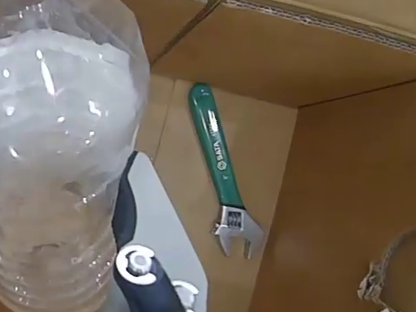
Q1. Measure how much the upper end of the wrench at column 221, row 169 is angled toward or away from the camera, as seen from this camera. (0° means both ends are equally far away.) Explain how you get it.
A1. Ends: upper column 195, row 83; lower column 246, row 259
Axis, lower to upper (right, down, forward): x=-0.27, y=-0.95, z=-0.17
Result: 13° toward

